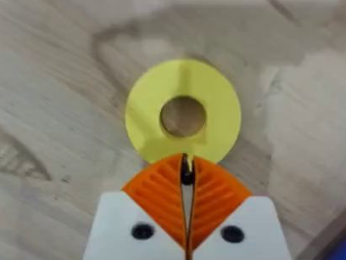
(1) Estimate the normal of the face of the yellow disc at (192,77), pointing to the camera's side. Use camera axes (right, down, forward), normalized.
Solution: (-0.02, 0.30, -0.95)
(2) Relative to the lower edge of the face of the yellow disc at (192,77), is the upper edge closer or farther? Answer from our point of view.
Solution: Closer
